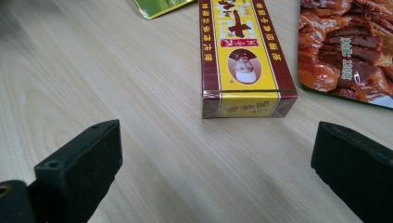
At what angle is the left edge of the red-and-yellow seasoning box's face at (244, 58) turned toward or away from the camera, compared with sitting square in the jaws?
0 deg
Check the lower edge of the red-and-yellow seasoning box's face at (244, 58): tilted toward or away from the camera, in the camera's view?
Toward the camera
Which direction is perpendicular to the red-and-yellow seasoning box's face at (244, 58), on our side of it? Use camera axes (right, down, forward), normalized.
(0.01, -0.54, -0.84)
